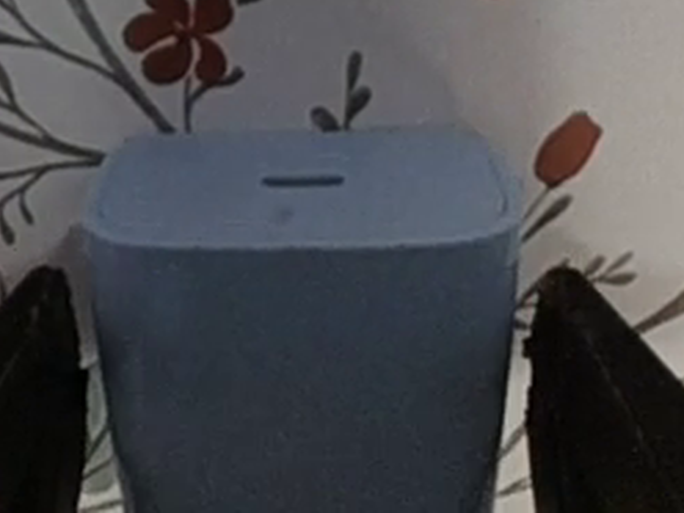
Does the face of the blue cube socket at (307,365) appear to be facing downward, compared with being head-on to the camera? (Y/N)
Y
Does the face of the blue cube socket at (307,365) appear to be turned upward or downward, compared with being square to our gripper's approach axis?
upward
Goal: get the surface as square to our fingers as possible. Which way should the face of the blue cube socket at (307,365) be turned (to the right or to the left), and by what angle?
turn it to the right by 1°
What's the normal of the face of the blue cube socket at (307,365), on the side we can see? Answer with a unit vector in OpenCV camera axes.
[0.02, 0.44, -0.90]
